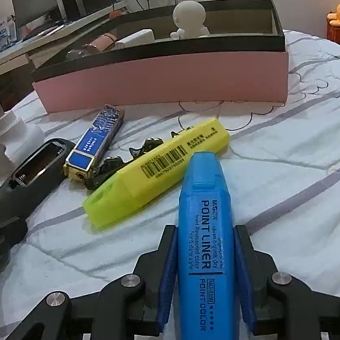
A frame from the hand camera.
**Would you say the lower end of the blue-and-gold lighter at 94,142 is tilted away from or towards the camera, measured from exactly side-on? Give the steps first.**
Ends: lower 72,179; upper 117,107
Axis, upper to lower (right, down, forward): [-0.20, 0.72, -0.67]
Result: Towards the camera.

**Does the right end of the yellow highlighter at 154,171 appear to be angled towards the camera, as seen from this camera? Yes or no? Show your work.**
Ends: right 219,120; left 90,223
Axis, left to right (right, down, forward): [0.76, -0.61, 0.21]
Result: No.

